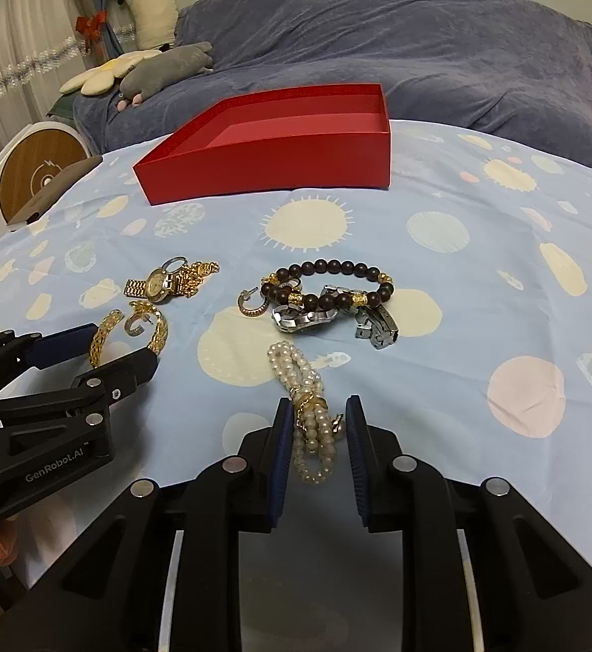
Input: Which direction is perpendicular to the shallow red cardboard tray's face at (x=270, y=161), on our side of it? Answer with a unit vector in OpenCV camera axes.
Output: (-0.17, 0.81, -0.56)
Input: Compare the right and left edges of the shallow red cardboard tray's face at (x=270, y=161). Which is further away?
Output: Left
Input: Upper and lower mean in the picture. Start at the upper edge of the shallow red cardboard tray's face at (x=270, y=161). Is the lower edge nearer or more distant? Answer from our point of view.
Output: More distant
